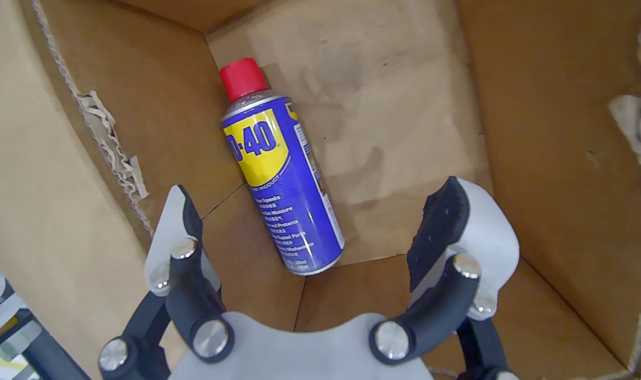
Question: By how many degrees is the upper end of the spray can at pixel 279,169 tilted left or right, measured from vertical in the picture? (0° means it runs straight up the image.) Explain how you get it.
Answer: Ends: upper 234,61; lower 322,271
Result: 23° left

